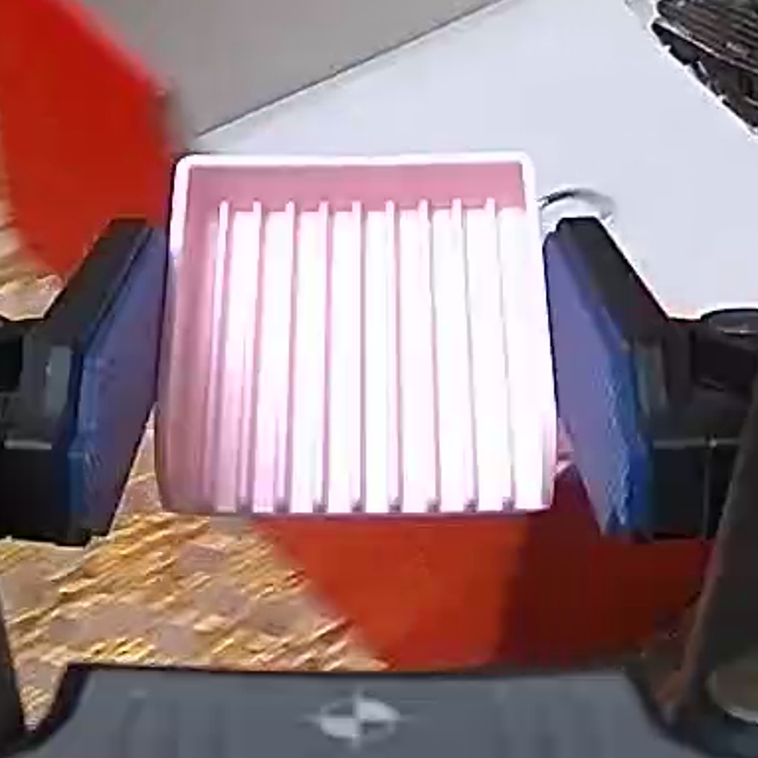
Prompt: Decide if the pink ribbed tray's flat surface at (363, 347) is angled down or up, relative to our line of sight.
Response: Up.

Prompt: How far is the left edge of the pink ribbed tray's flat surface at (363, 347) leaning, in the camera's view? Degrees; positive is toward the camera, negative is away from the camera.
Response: -1

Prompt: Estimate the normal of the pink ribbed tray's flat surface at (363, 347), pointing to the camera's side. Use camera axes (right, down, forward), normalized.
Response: [-0.01, -0.25, -0.97]

